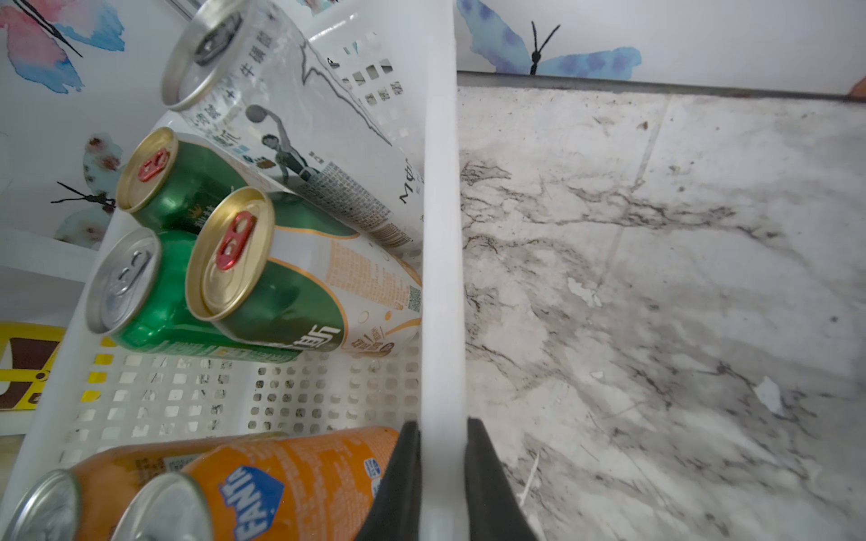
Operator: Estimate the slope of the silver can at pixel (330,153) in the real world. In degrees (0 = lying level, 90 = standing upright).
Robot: 81 degrees.
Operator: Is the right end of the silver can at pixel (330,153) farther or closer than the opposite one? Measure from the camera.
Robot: Farther.
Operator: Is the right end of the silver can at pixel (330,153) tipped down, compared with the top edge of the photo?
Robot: Yes.
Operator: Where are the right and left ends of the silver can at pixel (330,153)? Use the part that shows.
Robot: (428,234) and (184,31)
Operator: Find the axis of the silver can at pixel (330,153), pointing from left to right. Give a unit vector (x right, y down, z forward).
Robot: (0.53, 0.34, 0.78)
